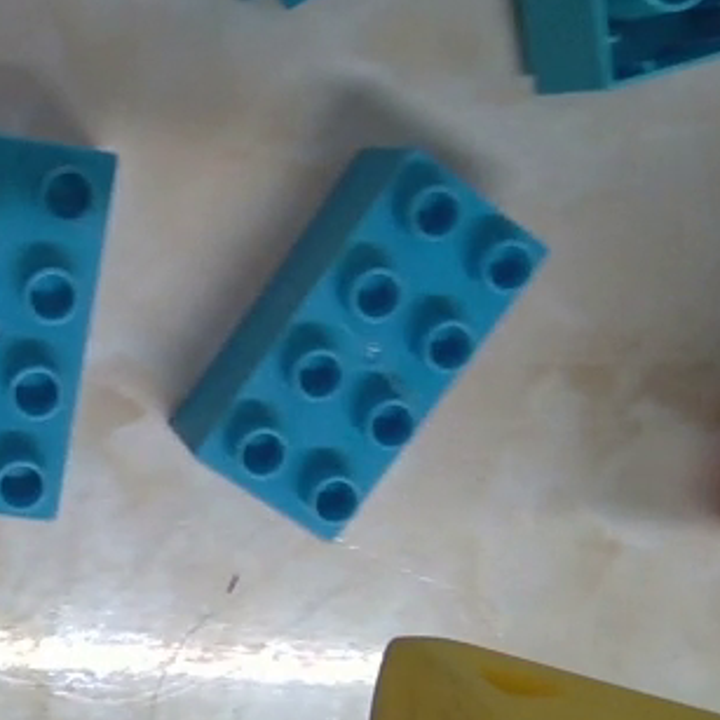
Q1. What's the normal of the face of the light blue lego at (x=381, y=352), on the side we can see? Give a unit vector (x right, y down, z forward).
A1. x=0.44, y=0.20, z=-0.88

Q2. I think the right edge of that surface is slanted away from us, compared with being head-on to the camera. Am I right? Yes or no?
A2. yes

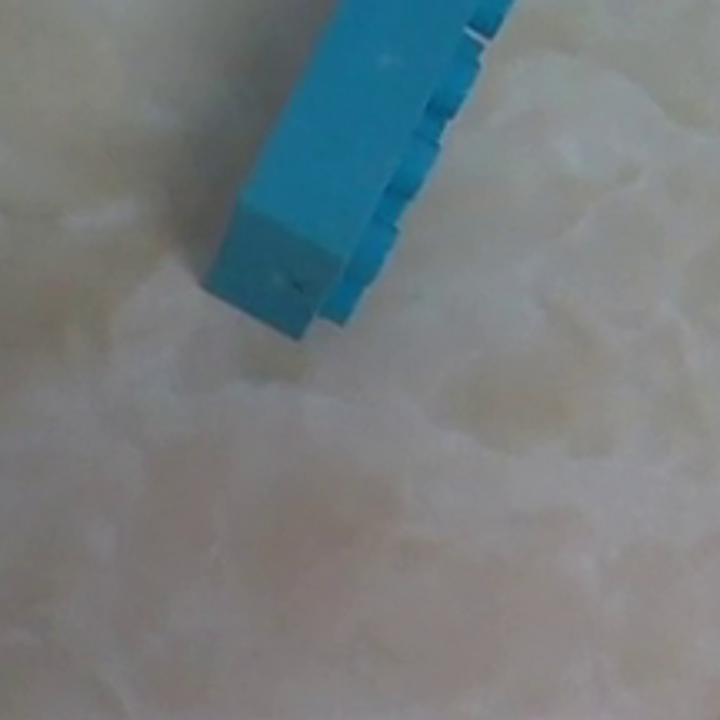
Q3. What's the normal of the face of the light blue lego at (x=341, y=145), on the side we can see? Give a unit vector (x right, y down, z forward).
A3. x=0.26, y=-0.36, z=-0.90

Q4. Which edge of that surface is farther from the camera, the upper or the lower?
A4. upper

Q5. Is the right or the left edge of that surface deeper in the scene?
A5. right

